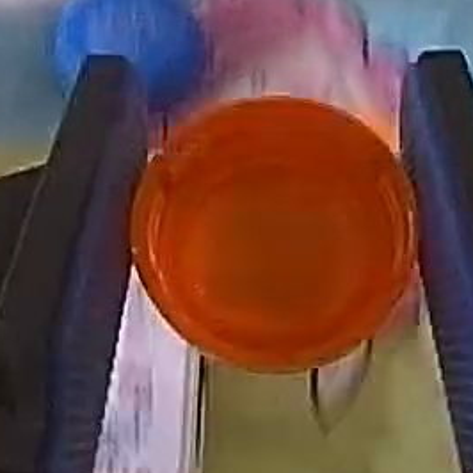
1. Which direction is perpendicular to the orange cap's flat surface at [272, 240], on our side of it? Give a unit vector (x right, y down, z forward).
(-0.10, 0.10, -0.99)
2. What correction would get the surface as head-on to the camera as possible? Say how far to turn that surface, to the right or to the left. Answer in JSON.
{"turn": "right", "degrees": 4}
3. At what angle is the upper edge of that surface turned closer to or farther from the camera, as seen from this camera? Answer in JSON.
{"direction": "closer", "degrees": 6}
